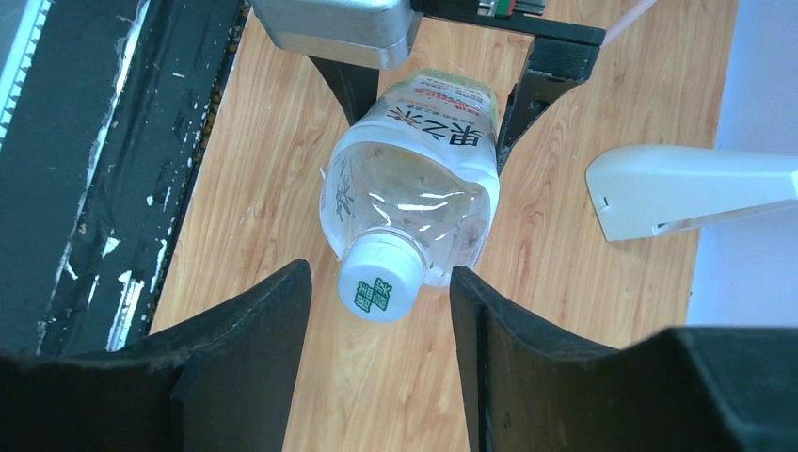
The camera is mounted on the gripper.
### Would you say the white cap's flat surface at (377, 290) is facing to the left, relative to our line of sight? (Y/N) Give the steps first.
Normal (right, down, forward): [-0.14, 0.33, -0.93]
Result: Y

